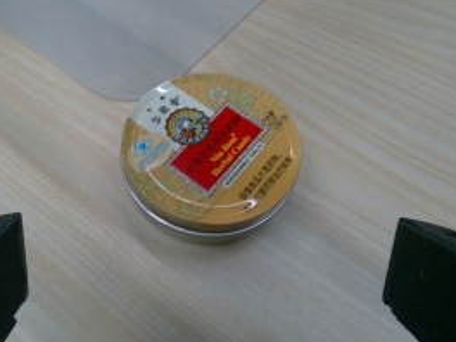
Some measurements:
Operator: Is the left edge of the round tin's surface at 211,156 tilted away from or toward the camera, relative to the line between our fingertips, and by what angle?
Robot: 0 deg
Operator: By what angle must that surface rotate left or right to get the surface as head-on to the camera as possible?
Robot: Turn it left by 7 deg
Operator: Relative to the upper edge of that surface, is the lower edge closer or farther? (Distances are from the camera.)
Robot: Closer
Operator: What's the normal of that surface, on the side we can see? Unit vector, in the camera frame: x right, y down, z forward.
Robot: (0.15, -0.49, -0.86)
